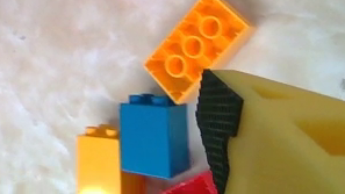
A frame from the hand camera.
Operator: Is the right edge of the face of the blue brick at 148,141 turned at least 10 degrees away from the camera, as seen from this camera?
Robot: No.
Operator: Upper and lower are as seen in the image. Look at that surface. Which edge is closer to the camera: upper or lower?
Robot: The upper edge.
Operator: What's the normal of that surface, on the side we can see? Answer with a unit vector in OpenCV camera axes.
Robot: [-0.39, 0.08, -0.92]
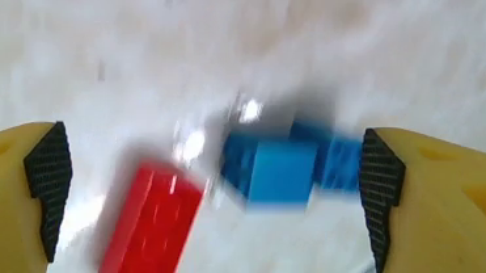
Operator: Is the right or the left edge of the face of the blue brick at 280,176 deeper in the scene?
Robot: The right edge.
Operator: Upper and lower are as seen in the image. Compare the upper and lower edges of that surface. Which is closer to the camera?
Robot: The upper edge.
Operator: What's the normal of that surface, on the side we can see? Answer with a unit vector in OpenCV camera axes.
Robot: [0.44, 0.31, -0.84]
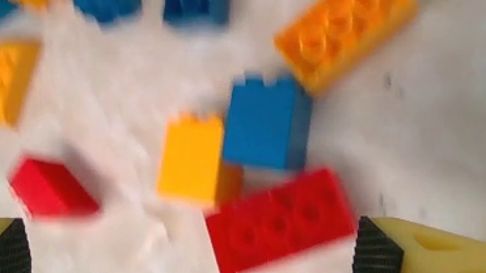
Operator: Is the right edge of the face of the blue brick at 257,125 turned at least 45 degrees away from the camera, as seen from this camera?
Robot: No.
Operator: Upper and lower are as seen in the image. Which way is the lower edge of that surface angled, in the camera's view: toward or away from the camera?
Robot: Toward the camera.
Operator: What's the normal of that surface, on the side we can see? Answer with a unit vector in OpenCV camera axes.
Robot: [-0.37, -0.16, -0.91]
